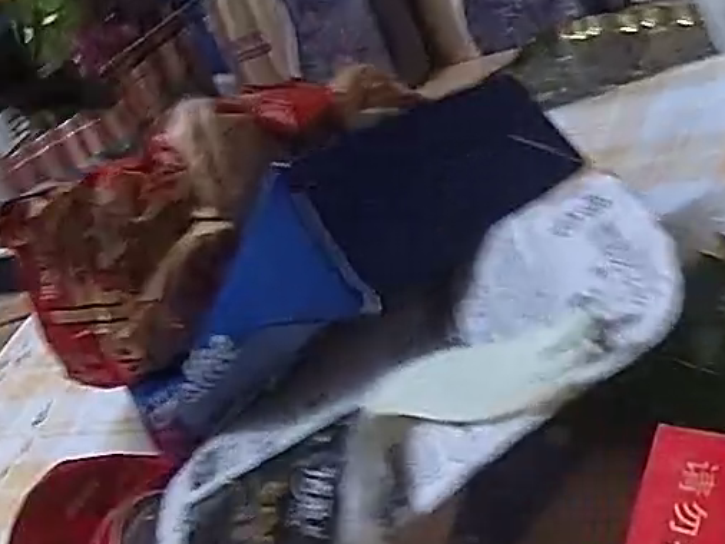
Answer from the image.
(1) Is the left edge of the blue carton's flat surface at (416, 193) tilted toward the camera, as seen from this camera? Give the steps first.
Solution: Normal (right, down, forward): [0.47, -0.46, -0.76]
Result: Yes.
